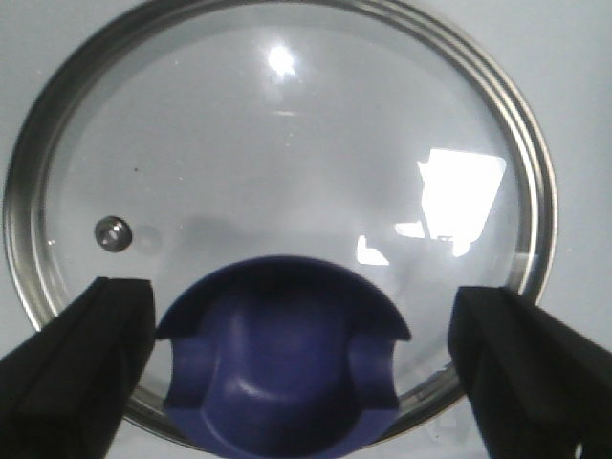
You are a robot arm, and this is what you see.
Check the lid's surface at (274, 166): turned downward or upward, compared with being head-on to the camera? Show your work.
Normal (right, down, forward): [0.05, 0.42, -0.90]
Result: down
